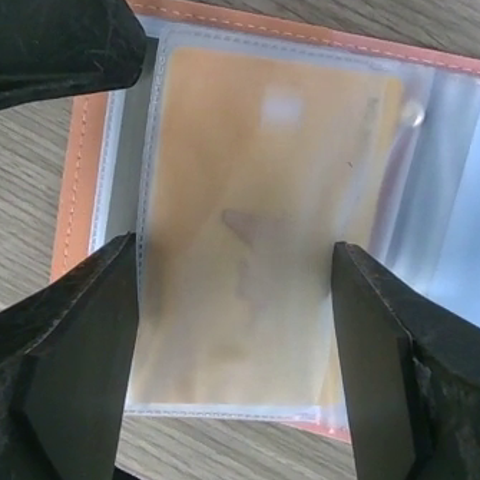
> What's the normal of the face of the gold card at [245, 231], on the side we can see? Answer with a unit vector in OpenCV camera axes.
[-0.08, 0.33, -0.94]
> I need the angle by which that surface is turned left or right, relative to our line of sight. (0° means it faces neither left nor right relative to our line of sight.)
left by 4 deg
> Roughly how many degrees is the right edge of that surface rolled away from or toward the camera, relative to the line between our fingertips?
toward by 4 deg
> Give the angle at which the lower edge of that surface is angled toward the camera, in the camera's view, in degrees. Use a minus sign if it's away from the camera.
-19
